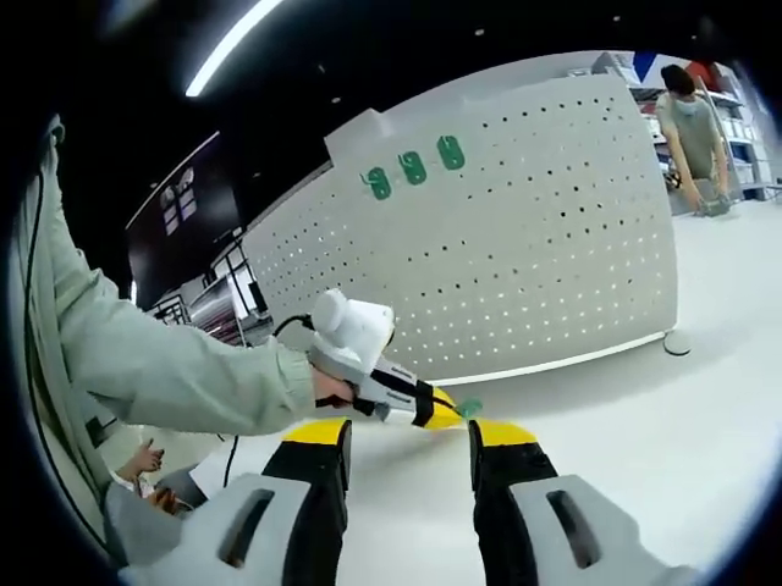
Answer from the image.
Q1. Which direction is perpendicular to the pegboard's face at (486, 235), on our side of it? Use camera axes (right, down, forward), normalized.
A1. x=-0.40, y=0.34, z=-0.85

